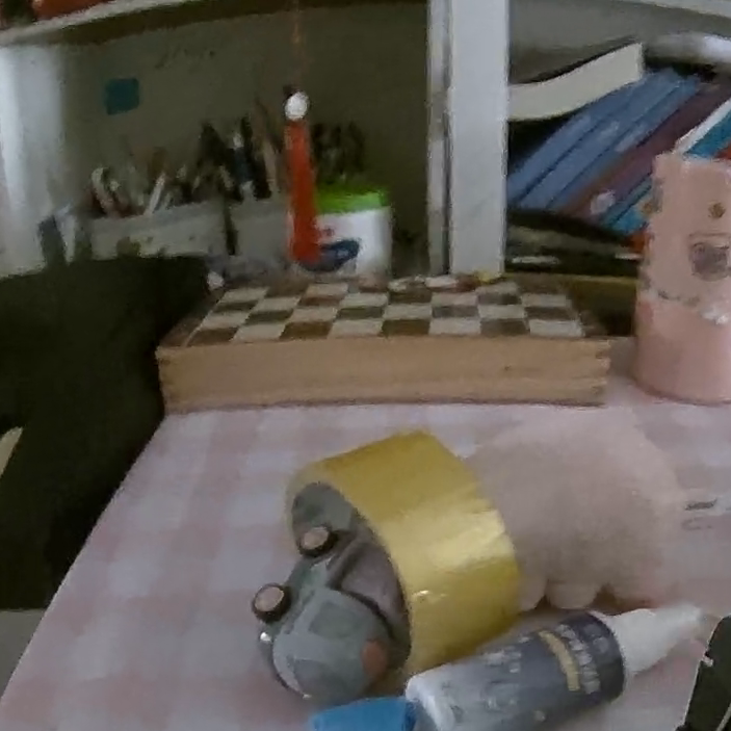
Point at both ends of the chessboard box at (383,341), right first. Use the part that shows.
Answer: (609,340) and (157,360)
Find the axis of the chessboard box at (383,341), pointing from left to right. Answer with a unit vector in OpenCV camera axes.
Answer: (1.00, -0.04, -0.06)
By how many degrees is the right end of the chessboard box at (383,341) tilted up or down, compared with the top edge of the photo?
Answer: up by 2°
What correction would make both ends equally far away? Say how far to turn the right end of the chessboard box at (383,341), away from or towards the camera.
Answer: turn it away from the camera by 2°
